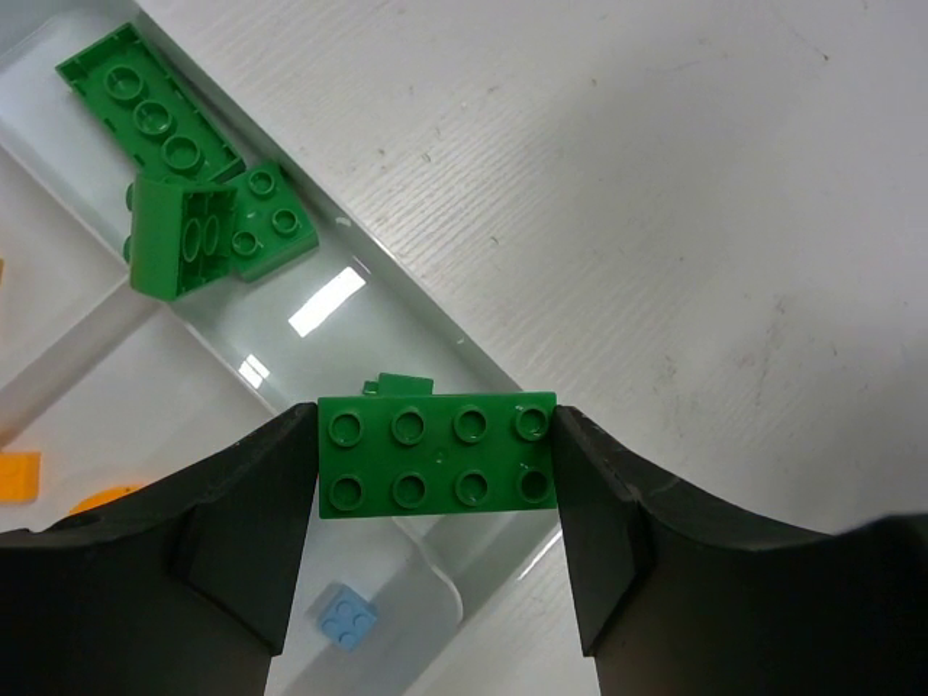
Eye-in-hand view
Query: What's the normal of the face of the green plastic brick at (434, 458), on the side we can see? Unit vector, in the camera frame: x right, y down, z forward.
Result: [0.09, 0.01, -1.00]
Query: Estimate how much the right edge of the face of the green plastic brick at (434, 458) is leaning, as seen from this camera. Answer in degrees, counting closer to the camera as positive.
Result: -2
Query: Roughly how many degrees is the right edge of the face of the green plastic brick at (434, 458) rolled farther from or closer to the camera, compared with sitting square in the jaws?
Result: farther by 6 degrees
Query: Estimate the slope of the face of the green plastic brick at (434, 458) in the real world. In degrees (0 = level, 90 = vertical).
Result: 8 degrees
